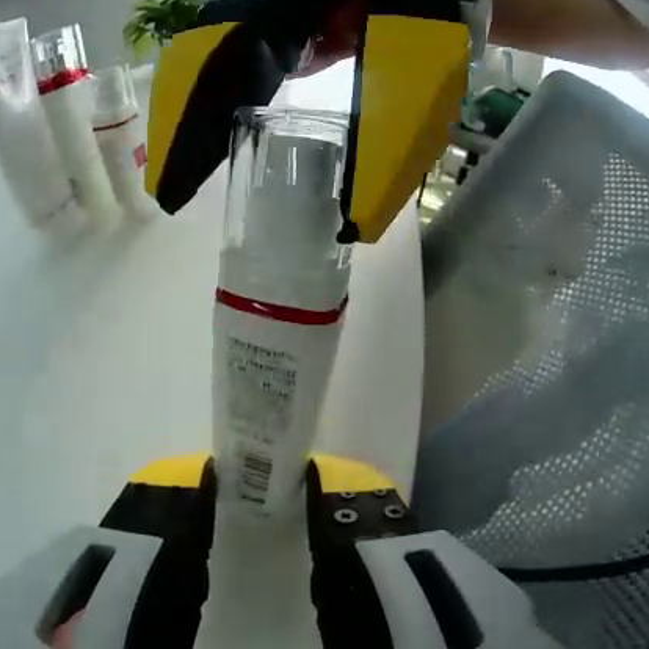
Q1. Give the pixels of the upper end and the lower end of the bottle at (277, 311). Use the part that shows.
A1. (291, 109) and (259, 513)

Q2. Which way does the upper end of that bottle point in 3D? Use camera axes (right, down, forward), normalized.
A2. x=0.13, y=-0.92, z=-0.38

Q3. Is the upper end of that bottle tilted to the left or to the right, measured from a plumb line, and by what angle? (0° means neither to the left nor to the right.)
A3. Right by 7°

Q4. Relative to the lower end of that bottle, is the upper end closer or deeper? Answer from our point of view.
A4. Closer

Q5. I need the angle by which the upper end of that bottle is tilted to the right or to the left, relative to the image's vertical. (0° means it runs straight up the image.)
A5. Right by 5°

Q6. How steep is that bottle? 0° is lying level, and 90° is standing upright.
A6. 60°

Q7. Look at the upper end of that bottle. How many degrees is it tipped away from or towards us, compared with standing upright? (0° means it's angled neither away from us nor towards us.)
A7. Away by 30°

